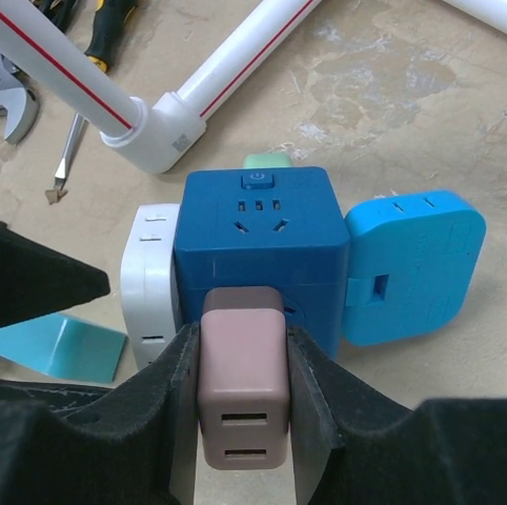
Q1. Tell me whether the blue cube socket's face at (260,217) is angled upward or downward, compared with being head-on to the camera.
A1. up

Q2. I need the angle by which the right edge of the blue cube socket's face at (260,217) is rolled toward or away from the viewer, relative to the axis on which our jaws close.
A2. toward by 2°

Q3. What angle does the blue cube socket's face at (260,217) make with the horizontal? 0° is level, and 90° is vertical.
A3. 36°

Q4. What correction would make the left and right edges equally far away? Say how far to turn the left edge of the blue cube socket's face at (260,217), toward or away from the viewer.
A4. turn it toward the viewer by 2°

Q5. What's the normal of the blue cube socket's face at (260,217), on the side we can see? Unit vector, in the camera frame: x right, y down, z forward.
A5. x=-0.03, y=-0.77, z=-0.64

